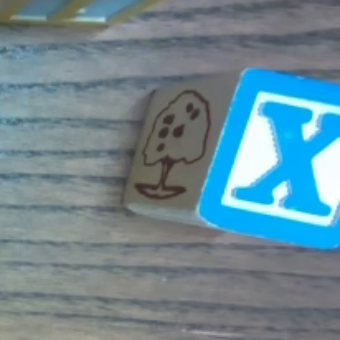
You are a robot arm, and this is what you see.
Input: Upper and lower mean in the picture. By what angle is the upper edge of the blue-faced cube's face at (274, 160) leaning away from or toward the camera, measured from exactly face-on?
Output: 1 deg toward.
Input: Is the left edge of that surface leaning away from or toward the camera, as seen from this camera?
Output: Toward.
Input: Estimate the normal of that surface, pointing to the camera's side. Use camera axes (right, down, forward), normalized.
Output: (0.50, 0.02, -0.87)
